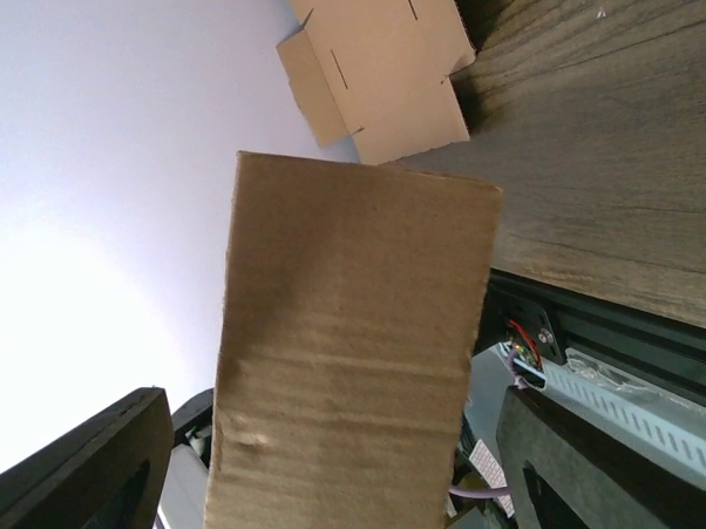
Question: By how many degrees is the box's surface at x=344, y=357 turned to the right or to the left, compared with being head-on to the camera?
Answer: 0 degrees.

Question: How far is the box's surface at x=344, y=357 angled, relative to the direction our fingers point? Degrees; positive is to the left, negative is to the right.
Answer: 1

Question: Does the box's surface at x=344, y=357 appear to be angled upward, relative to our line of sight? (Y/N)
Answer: N

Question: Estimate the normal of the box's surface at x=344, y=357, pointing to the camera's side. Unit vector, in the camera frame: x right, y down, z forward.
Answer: (0.03, 0.15, -0.99)

